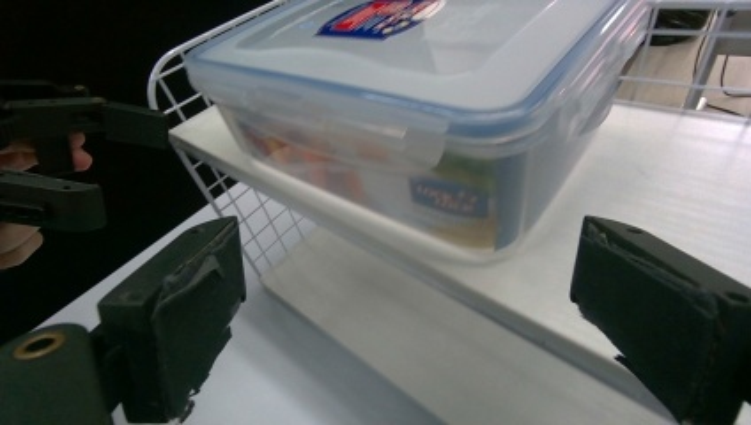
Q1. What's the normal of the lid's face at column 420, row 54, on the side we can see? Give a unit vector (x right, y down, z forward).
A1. x=-0.21, y=-0.70, z=-0.69

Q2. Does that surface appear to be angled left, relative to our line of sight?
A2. Yes.

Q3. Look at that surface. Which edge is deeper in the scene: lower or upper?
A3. Upper.

